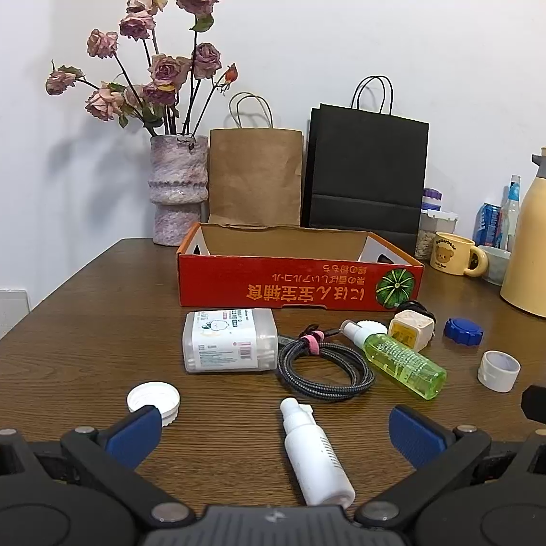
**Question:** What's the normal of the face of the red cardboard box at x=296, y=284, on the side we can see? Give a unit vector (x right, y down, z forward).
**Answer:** x=0.09, y=0.36, z=-0.93

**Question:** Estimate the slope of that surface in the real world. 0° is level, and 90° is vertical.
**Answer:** 87°

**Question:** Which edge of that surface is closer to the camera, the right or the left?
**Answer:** the left edge

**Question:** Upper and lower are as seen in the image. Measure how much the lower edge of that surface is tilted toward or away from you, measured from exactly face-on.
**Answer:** away from me by 23°

